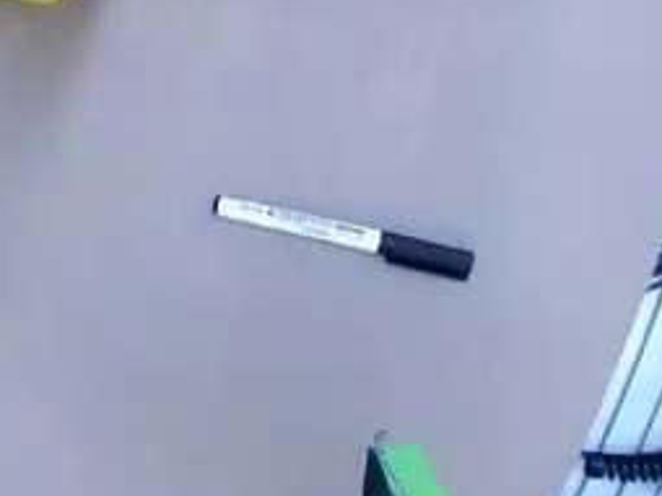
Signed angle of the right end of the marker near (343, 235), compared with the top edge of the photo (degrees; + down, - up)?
14

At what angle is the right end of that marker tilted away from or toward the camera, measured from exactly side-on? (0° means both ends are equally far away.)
0°.

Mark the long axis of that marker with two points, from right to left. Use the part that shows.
(472, 267) and (213, 202)

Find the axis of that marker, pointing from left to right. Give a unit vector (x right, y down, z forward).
(0.97, 0.24, 0.00)

